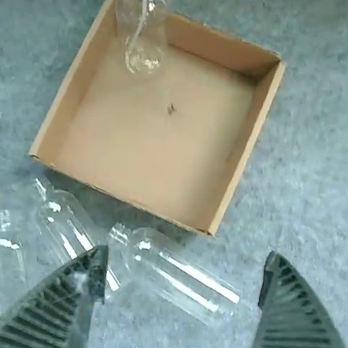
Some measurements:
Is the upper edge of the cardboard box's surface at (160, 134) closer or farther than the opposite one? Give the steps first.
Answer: Normal (right, down, forward): [0.08, -0.17, -0.98]
Result: Farther.
